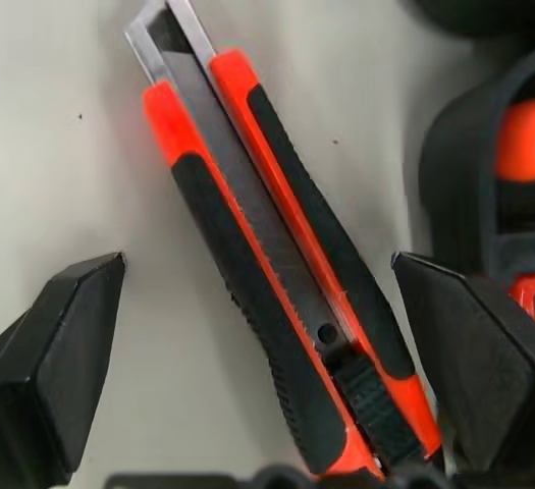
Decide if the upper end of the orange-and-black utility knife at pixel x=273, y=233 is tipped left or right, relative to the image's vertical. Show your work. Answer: Ends: upper x=147, y=2; lower x=402, y=473
Result: Left
